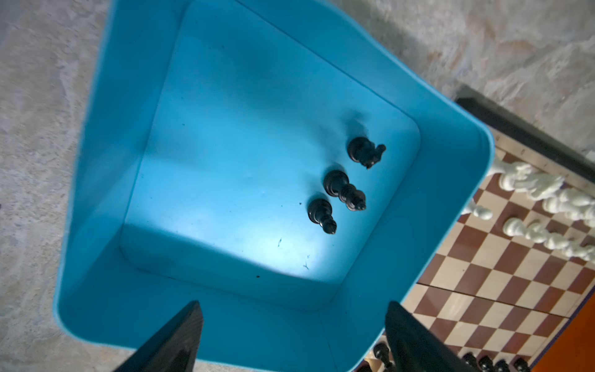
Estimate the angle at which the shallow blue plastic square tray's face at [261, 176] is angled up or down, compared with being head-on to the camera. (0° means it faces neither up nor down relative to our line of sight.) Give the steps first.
Normal (right, down, forward): x=0.18, y=0.29, z=-0.94
Result: 15° down.
